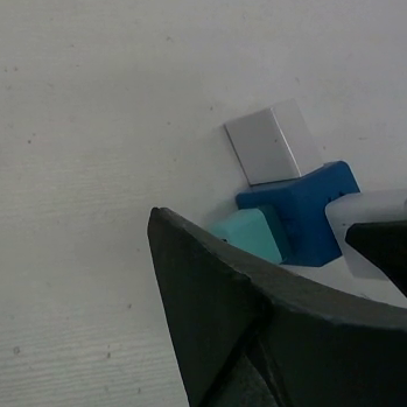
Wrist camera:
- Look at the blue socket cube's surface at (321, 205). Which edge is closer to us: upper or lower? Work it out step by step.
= Normal (right, down, forward): [0.44, -0.14, -0.89]
Result: Lower.
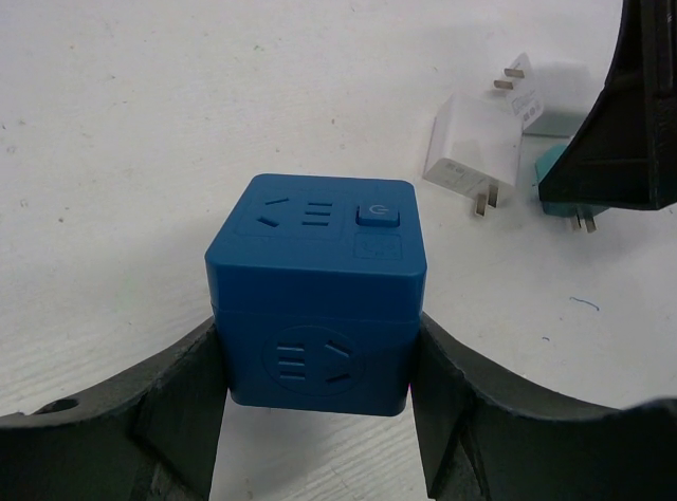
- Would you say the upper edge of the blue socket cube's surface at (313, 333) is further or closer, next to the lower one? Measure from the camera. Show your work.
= Normal (right, down, forward): [-0.08, 0.50, -0.86]
Result: Closer.
